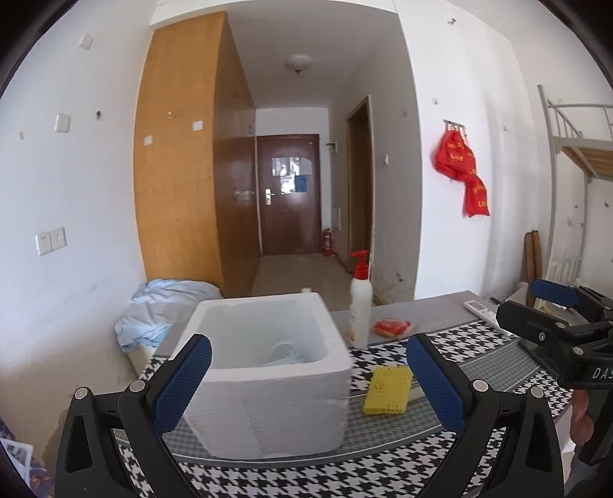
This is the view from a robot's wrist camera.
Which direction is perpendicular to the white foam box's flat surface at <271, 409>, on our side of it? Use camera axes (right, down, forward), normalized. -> (0.17, 0.23, -0.96)
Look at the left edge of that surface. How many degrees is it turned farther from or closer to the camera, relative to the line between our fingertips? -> 9 degrees closer to the camera
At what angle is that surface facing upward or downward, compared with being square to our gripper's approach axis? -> 2 degrees downward
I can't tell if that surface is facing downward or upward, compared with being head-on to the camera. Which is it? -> Downward
